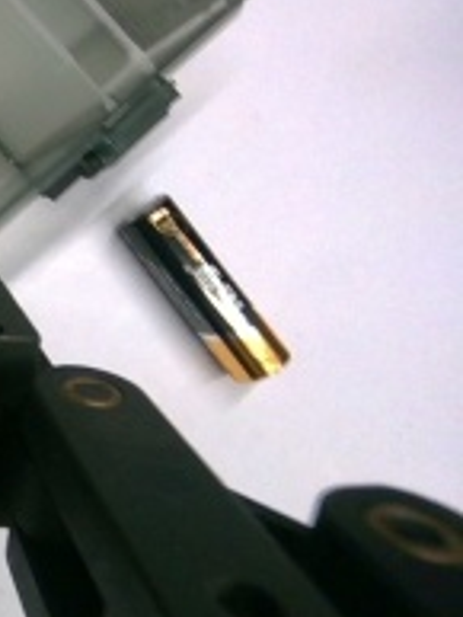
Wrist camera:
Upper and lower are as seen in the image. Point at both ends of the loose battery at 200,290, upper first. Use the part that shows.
141,210 and 264,378
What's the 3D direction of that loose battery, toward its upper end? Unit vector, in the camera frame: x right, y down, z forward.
x=-0.50, y=-0.80, z=-0.32
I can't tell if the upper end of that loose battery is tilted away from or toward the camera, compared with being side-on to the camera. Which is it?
Toward.
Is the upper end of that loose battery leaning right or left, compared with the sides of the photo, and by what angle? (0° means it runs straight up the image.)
36° left.
